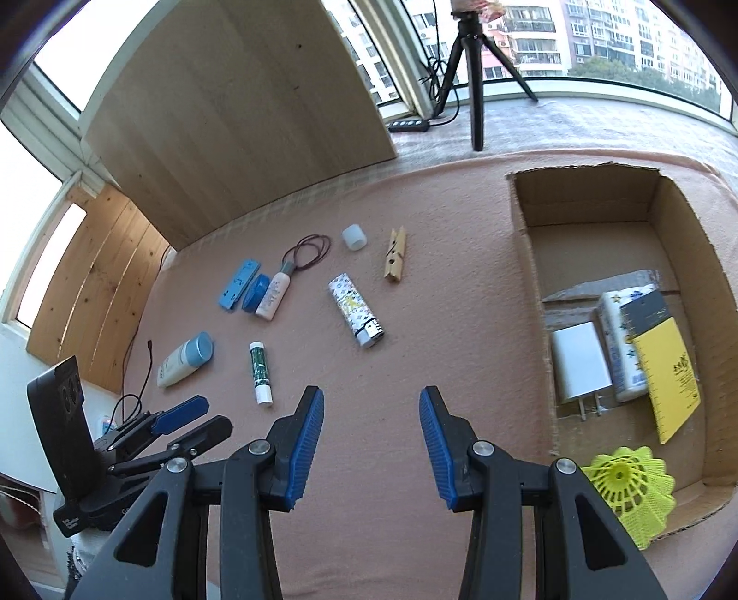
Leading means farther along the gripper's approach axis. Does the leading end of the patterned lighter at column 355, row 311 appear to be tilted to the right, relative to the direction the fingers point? no
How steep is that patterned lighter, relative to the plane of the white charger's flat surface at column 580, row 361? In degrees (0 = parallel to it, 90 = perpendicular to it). 1 deg
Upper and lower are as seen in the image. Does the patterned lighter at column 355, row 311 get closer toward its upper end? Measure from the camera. no
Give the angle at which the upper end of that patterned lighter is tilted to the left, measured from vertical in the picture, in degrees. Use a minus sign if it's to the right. 32
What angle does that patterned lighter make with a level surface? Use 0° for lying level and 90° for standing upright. 1 deg
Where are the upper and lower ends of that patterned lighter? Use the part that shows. column 334, row 278 and column 375, row 344
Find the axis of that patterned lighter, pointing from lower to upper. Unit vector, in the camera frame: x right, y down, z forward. (-0.45, -0.64, 0.62)
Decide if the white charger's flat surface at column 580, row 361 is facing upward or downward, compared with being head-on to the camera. upward
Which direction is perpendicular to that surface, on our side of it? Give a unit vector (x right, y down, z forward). (-0.37, -0.48, -0.80)
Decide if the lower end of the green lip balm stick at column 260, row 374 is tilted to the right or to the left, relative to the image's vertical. to the right
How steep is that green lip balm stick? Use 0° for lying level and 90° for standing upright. 0 deg
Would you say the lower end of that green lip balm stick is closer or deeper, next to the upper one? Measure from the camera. closer
